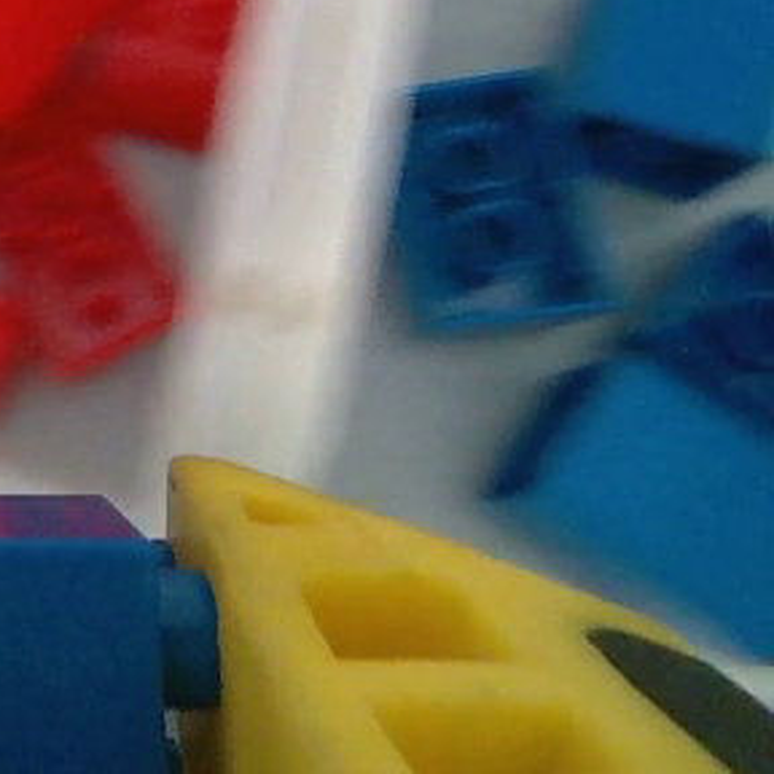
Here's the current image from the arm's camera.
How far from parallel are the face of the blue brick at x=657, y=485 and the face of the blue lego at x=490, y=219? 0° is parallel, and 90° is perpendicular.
8 degrees
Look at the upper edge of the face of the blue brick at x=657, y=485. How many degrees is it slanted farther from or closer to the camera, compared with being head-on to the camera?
3 degrees farther
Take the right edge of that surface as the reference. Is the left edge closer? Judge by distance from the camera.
yes
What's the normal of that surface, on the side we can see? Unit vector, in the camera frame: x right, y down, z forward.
(0.09, -0.12, -0.99)
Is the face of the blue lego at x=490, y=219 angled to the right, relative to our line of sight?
yes
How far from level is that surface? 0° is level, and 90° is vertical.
10 degrees
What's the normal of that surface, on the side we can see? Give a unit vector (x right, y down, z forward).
(0.08, 0.02, -1.00)
